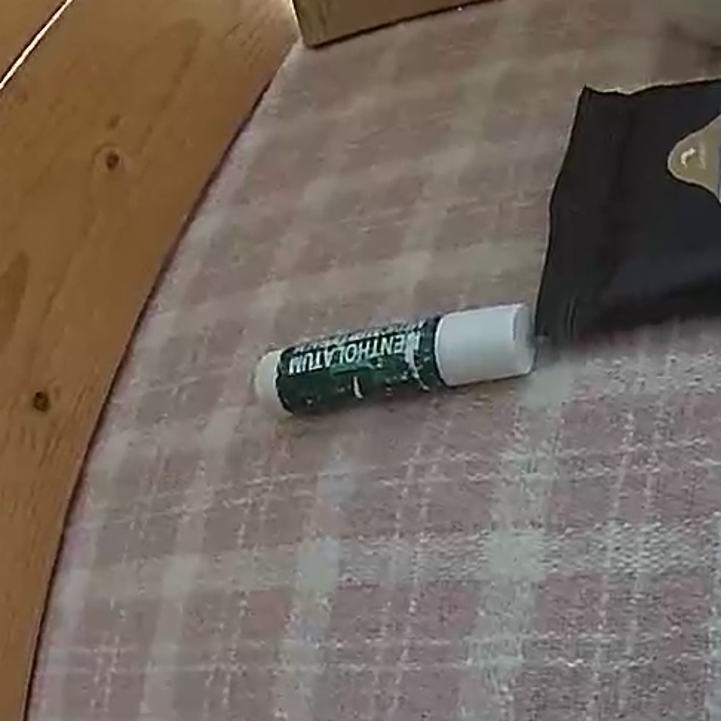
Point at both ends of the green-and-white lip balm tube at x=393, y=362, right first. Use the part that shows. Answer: x=535, y=337 and x=255, y=394
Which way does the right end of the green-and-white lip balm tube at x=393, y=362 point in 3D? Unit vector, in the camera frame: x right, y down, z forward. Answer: (0.86, -0.14, -0.50)
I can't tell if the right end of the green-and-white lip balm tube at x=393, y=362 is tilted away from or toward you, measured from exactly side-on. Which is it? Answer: toward
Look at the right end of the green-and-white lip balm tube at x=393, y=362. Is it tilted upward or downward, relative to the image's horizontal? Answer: up
